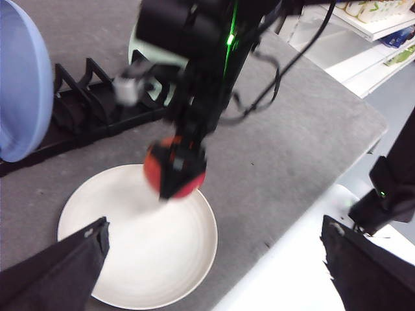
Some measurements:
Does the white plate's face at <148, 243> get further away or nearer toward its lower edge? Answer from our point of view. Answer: nearer
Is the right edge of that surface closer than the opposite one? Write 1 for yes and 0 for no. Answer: 0
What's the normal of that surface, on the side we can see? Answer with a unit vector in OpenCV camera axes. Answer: (0.29, -0.63, -0.72)
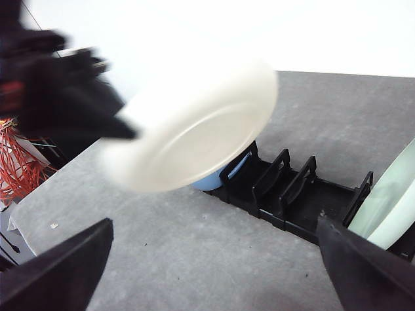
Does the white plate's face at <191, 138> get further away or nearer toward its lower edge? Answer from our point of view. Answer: further away
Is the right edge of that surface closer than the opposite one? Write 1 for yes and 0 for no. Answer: 0
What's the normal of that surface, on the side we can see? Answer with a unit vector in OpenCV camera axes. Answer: (0.54, 0.70, -0.47)
